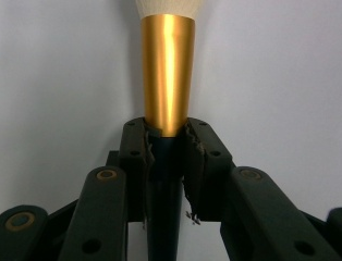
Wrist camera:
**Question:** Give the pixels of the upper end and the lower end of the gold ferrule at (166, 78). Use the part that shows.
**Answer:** (168, 14) and (165, 136)

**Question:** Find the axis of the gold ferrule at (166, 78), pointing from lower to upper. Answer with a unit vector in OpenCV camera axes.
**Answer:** x=0.04, y=-0.97, z=-0.26

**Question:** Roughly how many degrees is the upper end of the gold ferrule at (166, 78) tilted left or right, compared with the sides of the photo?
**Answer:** Right by 2°

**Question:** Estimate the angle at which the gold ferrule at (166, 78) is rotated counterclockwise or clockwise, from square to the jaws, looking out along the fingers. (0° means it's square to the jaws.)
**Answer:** 0°

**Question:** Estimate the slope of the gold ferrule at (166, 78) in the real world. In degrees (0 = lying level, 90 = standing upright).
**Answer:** 10°

